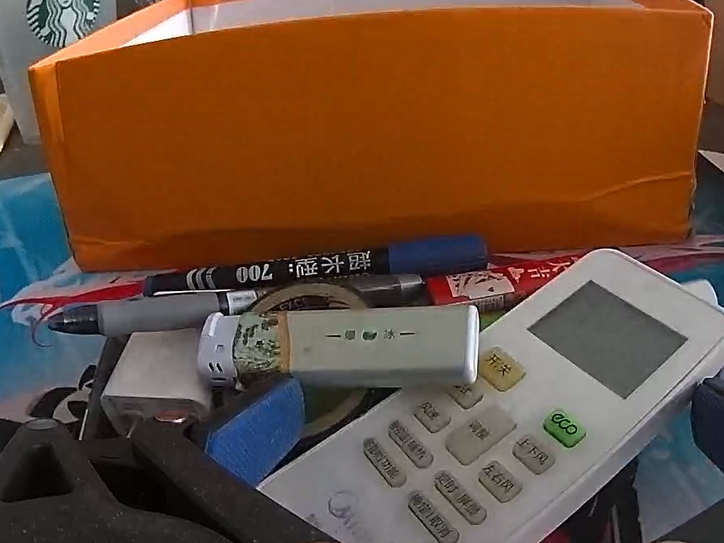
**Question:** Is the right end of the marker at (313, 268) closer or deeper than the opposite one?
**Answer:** Closer.

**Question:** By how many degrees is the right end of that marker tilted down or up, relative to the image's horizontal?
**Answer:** Up by 6 degrees.

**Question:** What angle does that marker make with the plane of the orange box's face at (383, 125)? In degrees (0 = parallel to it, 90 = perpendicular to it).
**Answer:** 5 degrees.

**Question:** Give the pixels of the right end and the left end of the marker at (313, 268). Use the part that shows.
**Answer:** (486, 249) and (143, 287)

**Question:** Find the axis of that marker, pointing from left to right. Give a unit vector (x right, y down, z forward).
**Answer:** x=0.99, y=-0.11, z=-0.10

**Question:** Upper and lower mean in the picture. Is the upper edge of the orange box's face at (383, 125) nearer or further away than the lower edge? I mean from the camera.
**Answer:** Nearer.

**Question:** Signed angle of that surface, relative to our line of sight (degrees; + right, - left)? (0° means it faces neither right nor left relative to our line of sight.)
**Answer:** -5

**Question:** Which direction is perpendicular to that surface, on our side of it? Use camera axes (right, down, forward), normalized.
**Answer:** x=-0.11, y=0.54, z=-0.84

